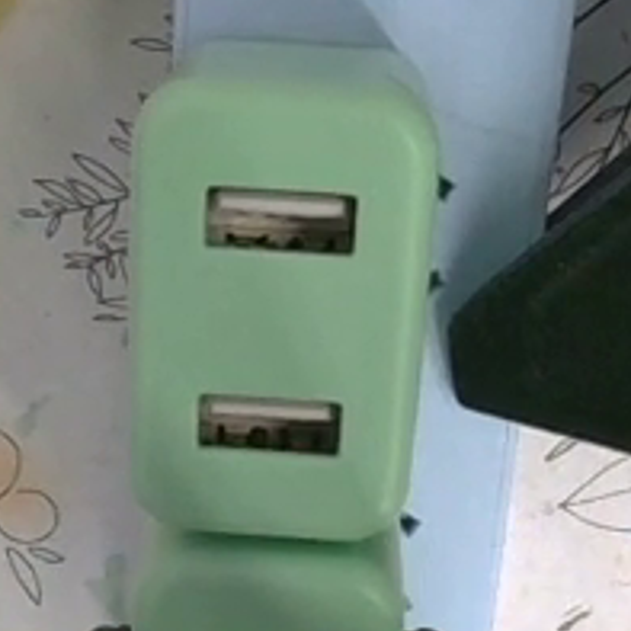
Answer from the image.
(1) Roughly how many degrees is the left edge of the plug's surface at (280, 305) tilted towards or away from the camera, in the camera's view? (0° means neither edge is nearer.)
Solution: 2° away from the camera
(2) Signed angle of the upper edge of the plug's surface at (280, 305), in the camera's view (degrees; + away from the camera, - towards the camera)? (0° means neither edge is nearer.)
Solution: -15
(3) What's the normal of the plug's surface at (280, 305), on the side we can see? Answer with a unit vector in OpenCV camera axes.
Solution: (-0.01, 0.26, -0.97)
